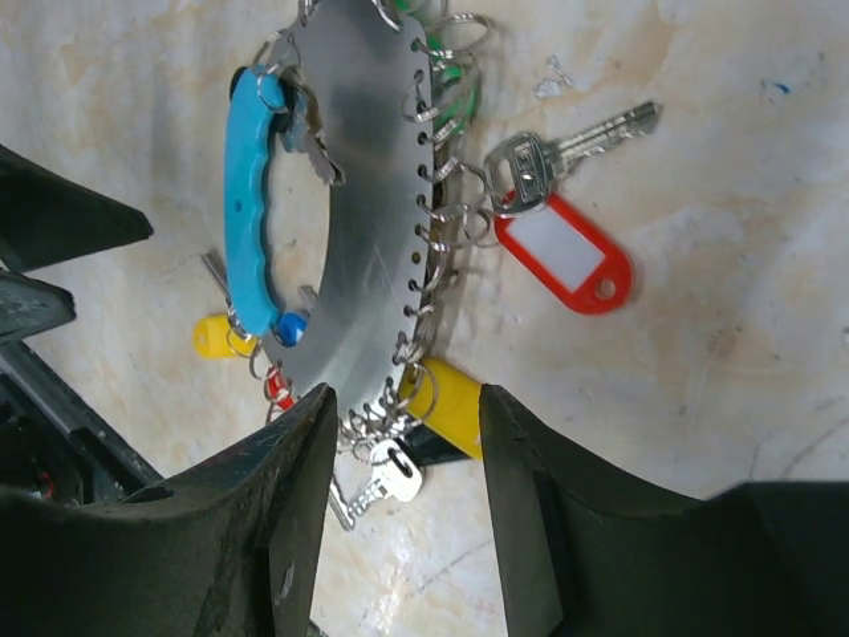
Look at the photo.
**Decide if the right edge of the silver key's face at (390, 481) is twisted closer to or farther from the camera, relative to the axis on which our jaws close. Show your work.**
Normal (right, down, forward): x=-0.61, y=0.23, z=-0.75
Line between the fingertips: x=1.00, y=0.01, z=0.01
Result: closer

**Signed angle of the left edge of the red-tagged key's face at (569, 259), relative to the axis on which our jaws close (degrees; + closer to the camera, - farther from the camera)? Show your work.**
Normal (right, down, forward): x=-0.57, y=0.05, z=-0.82
Line between the fingertips: x=1.00, y=0.01, z=0.01
Result: -36

